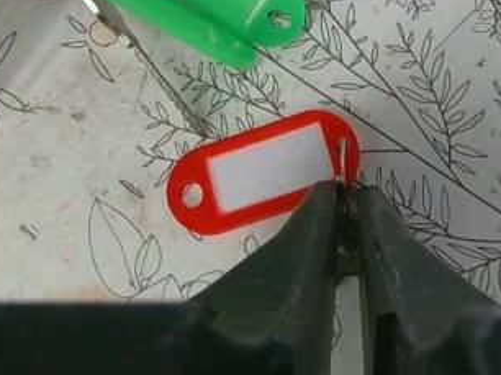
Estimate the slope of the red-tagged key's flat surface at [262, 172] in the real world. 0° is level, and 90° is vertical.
2°
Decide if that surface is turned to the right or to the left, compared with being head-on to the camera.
to the left
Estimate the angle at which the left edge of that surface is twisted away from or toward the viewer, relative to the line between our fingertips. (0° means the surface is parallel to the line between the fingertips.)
4° away from the viewer
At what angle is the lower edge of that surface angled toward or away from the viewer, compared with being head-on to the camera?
4° toward the viewer
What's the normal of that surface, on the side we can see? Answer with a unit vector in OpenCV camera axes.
(-0.23, -0.05, -0.97)
